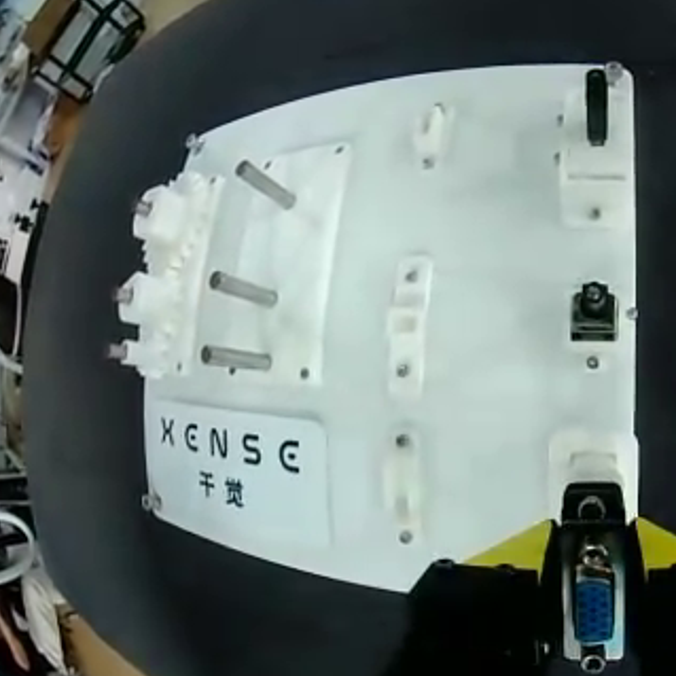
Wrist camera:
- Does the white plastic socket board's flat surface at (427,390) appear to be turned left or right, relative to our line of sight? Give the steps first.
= Normal (right, down, forward): (-0.51, -0.12, -0.85)
Result: left
